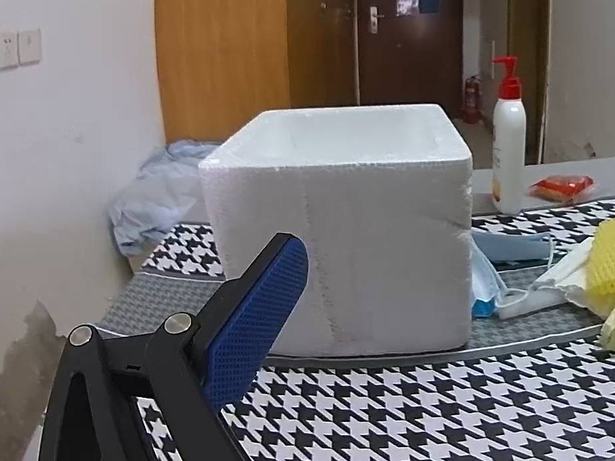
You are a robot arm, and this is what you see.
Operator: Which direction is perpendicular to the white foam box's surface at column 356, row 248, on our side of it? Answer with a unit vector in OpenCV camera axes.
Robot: (-0.15, 0.48, -0.87)
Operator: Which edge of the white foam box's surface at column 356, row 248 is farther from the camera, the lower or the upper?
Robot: The lower edge
